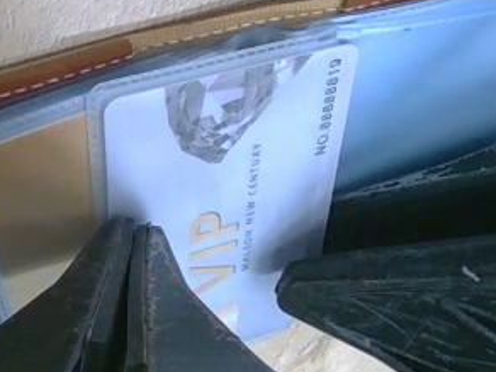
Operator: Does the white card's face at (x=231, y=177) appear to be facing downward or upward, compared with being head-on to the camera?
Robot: down
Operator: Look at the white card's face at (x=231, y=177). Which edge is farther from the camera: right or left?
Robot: right
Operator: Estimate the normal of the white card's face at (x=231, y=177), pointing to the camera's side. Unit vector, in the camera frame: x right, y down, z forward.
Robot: (0.43, 0.62, -0.66)
